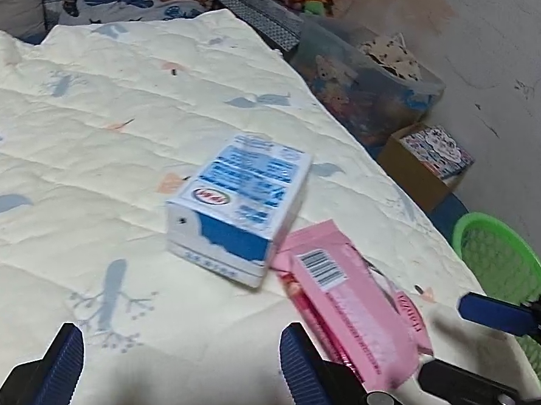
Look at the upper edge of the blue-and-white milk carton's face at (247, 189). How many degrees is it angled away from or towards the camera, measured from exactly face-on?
Away by 53 deg

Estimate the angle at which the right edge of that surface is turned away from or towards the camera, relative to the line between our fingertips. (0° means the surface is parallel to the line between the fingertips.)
Away by 2 deg

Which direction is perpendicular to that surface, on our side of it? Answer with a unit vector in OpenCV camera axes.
x=0.20, y=-0.77, z=-0.60

